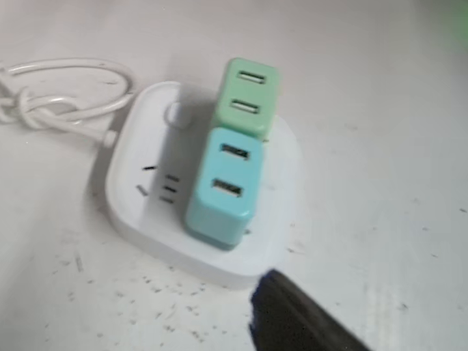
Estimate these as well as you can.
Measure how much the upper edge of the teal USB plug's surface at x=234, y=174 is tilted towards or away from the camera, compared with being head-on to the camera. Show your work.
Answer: Normal (right, down, forward): x=0.20, y=-0.38, z=-0.90
Result: away by 23 degrees
